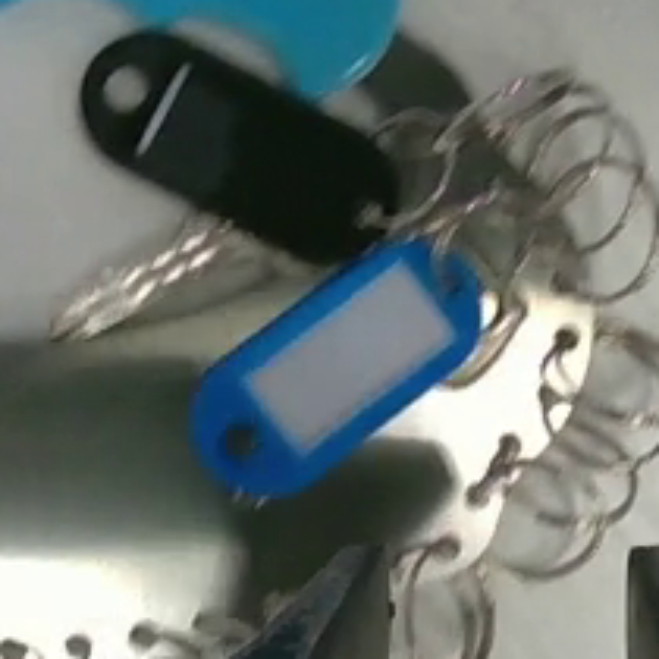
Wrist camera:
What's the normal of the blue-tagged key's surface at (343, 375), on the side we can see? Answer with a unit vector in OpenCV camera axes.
(0.09, -0.01, -1.00)
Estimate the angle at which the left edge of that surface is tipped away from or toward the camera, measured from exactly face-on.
toward the camera by 6 deg
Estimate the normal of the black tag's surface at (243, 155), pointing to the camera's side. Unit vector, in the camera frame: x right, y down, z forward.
(0.01, 0.04, -1.00)
